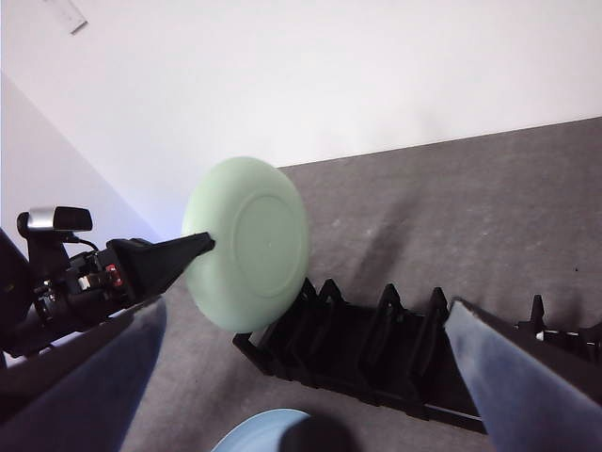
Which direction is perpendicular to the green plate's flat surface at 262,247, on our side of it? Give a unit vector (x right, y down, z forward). x=0.73, y=0.00, z=-0.68
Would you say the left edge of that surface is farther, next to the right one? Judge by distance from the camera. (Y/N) N
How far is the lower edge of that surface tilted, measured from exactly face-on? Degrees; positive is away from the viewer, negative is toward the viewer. 2
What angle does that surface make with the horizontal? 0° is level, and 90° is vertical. 89°
